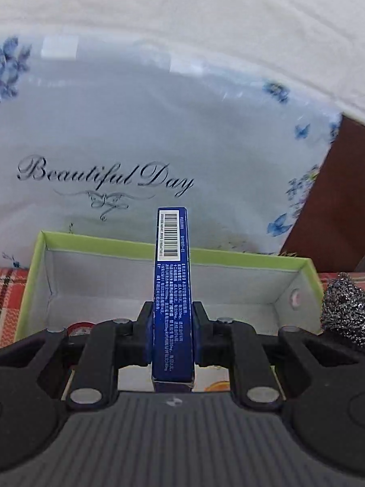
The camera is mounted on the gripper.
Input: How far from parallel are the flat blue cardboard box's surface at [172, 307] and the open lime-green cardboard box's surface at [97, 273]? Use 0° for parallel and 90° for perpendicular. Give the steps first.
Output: Normal (right, down, forward): [-0.07, -0.65, -0.75]
Other normal: [0.10, 0.67, -0.74]
Result: 83°
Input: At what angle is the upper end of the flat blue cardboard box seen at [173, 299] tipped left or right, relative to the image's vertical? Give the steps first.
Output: Ends: upper [173, 207]; lower [173, 391]
Result: 0°
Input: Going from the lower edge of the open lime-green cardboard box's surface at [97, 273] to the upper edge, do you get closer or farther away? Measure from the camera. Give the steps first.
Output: Normal (right, down, forward): [0.10, 0.67, -0.74]
Result: Closer
